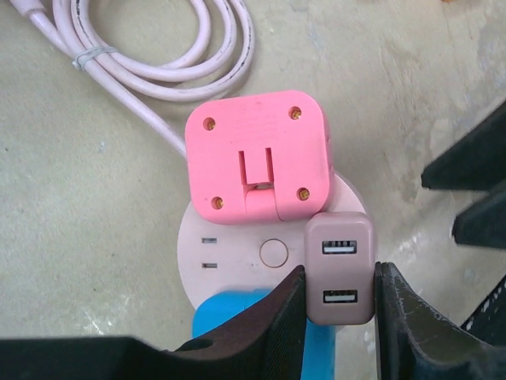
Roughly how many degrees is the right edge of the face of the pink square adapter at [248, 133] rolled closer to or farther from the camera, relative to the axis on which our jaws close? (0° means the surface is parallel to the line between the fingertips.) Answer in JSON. {"direction": "closer", "degrees": 4}
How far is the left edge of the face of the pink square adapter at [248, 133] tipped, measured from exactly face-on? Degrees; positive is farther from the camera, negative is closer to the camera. 21
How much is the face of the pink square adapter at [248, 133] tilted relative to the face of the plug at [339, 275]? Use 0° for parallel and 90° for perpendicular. 5°
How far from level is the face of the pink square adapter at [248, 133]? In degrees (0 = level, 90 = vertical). 25°
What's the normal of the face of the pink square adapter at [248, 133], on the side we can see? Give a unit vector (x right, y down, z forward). x=-0.35, y=-0.04, z=-0.94
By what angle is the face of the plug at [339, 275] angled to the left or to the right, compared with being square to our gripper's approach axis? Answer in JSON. {"direction": "none", "degrees": 0}
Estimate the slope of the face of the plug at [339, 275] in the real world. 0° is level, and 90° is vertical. 23°
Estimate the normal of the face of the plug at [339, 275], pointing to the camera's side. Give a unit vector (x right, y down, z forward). x=-0.29, y=0.00, z=-0.96
